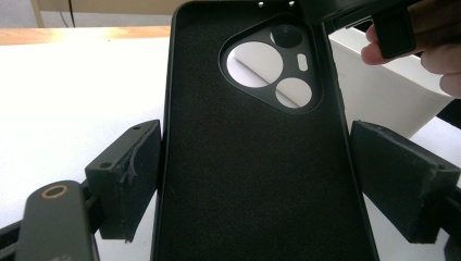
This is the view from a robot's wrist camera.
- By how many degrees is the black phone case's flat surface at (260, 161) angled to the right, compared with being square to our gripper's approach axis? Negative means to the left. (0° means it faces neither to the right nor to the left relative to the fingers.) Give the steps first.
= Normal (right, down, forward): (0.01, -0.43, -0.90)
Fingers: (0.00, -0.30, 0.95)
Result: 1
